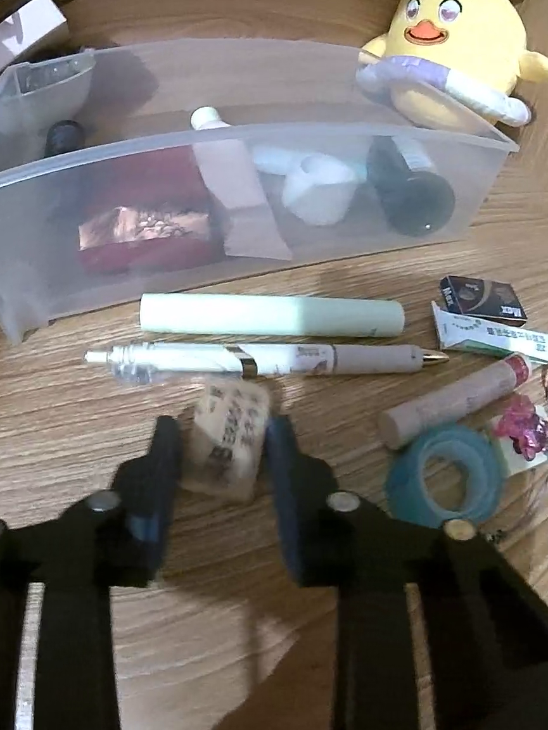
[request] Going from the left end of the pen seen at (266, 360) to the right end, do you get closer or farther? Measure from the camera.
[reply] Farther
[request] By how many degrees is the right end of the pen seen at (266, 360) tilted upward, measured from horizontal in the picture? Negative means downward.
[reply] 0
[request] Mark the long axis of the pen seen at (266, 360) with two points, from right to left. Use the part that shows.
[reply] (446, 359) and (84, 357)
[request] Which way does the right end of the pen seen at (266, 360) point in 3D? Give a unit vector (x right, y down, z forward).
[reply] x=0.99, y=0.00, z=0.16
